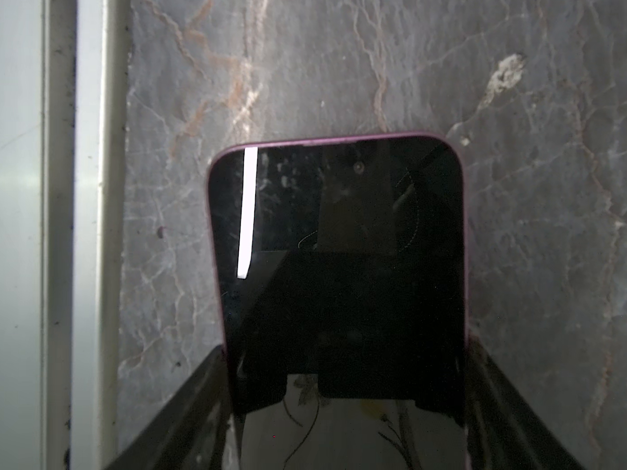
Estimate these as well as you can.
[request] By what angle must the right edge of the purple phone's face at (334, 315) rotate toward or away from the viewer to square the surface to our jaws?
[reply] Turn it 1 degree away from the viewer.
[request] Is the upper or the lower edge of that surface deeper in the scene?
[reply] The lower edge.
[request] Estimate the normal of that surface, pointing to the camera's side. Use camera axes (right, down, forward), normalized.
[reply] x=-0.11, y=0.26, z=-0.96
